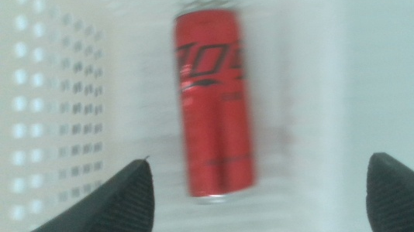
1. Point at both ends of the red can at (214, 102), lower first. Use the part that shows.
(223, 196) and (205, 9)
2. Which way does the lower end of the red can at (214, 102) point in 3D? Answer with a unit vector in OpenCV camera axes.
[0.10, 0.99, -0.10]
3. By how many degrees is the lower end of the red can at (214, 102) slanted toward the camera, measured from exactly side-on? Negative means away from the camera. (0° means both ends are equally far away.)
8
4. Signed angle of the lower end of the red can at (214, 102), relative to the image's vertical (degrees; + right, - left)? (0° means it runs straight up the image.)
6
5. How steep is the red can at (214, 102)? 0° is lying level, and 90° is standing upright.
4°
